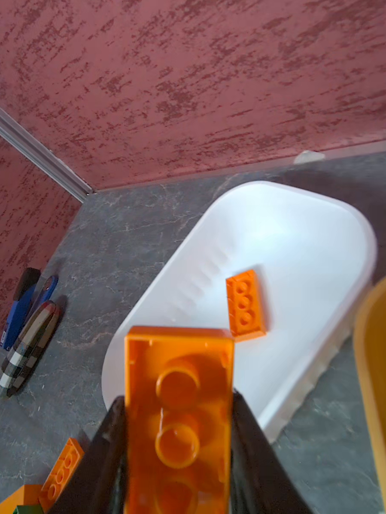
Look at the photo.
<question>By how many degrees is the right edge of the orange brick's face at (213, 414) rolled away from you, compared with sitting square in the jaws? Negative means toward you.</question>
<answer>-4</answer>
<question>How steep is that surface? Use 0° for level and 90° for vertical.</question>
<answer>49 degrees</answer>
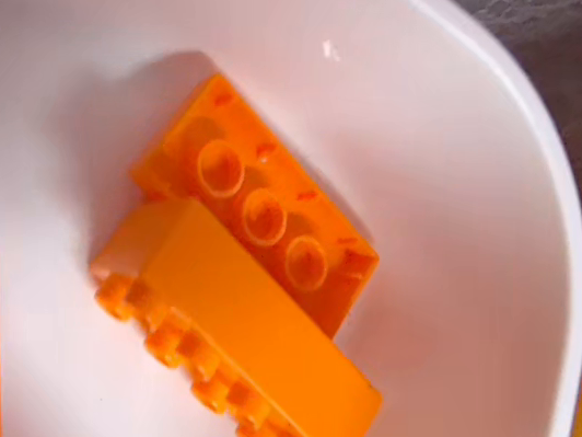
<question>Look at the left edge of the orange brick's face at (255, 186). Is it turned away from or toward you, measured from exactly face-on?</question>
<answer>Toward</answer>
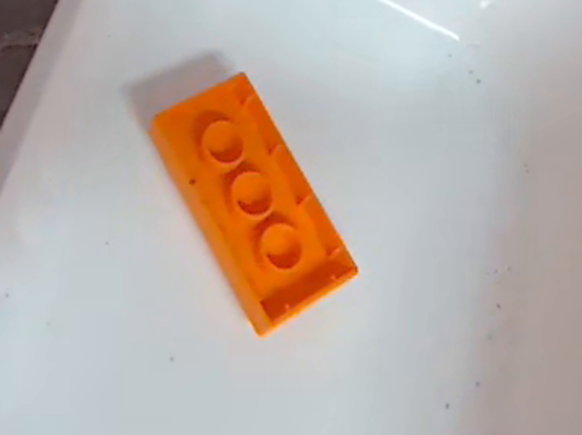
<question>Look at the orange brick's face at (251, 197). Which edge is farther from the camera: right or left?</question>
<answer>The right edge</answer>
